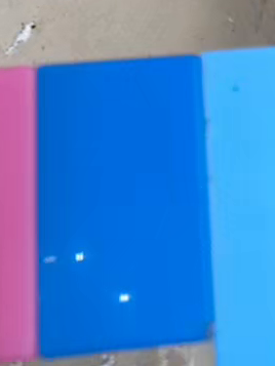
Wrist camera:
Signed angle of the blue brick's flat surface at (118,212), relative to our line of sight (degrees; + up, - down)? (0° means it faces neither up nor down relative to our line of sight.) 3
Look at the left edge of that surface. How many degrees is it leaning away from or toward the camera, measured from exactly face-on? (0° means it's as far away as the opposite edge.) Away by 14 degrees
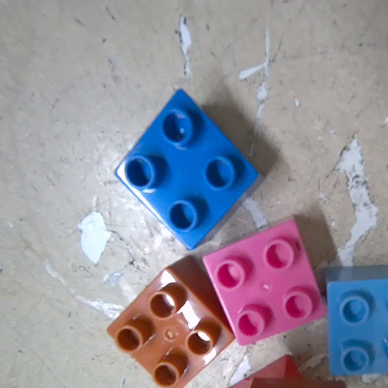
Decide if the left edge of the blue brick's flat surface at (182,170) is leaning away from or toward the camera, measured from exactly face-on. Away
